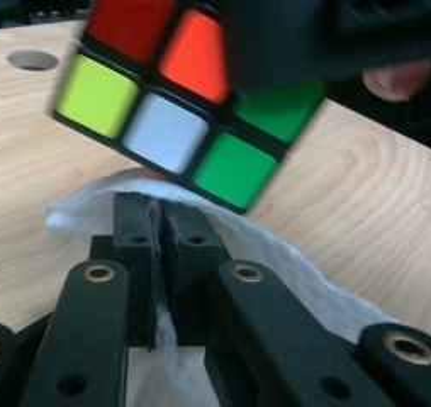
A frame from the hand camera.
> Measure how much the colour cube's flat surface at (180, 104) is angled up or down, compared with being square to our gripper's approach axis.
Down by 7 degrees.
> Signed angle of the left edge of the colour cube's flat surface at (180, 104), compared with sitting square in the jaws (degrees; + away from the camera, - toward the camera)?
9
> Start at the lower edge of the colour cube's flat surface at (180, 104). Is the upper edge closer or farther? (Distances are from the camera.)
Closer.
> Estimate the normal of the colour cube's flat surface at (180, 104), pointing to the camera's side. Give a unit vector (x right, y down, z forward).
(0.07, 0.40, -0.91)
